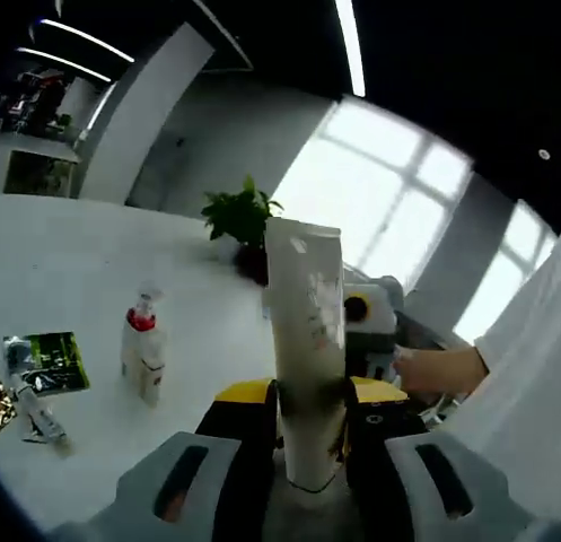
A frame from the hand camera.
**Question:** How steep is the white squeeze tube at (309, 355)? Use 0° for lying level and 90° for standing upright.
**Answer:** 58 degrees

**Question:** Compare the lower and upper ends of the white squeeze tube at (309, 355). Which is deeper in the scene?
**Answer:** the lower end

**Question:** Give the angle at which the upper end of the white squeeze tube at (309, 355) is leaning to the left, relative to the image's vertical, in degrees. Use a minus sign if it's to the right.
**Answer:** 2

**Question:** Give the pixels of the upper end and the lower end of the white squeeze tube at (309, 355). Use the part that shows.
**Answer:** (304, 216) and (313, 491)

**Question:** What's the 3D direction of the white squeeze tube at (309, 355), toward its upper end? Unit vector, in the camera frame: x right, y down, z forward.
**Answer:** x=-0.05, y=-0.99, z=-0.11

